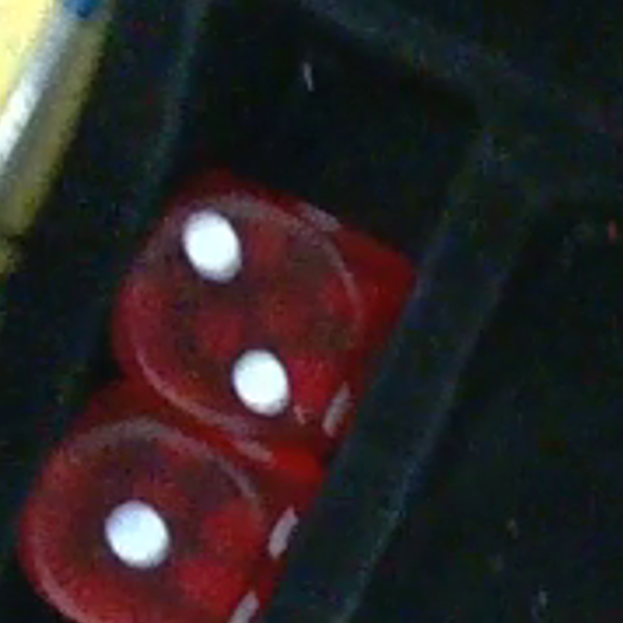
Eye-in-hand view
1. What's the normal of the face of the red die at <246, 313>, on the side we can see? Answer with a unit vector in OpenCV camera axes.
x=-0.21, y=0.05, z=-0.98
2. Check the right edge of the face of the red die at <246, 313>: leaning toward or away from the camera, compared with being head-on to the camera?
Toward.
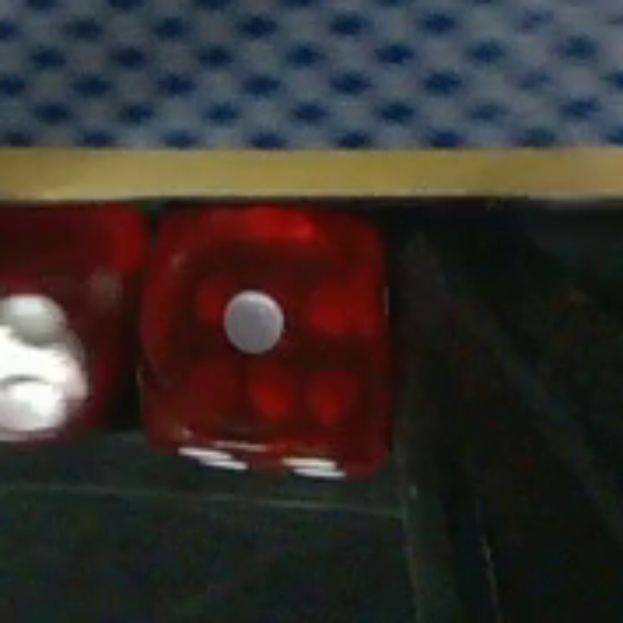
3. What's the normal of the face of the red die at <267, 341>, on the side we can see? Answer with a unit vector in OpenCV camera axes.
x=0.00, y=0.39, z=-0.92
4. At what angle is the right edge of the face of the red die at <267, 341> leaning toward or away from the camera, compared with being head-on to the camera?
Toward by 2°.
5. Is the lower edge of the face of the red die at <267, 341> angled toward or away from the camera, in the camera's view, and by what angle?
Away by 24°.
